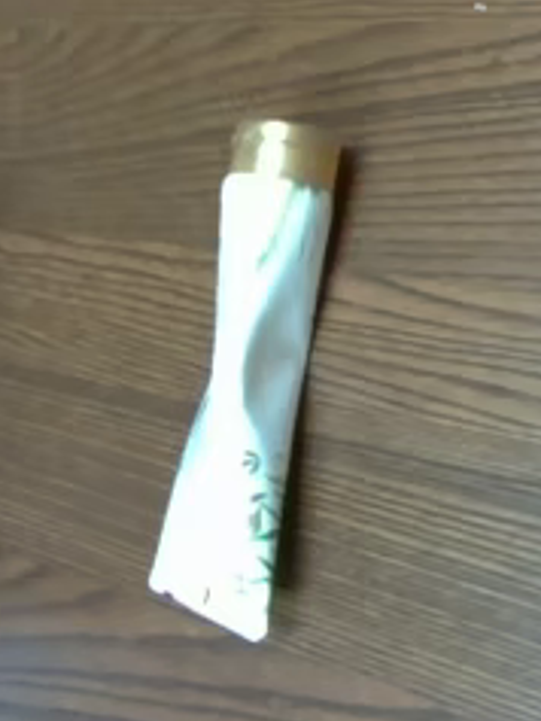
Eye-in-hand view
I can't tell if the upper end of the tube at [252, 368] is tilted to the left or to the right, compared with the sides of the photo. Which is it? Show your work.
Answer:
Ends: upper [297, 124]; lower [202, 635]
Result: to the right
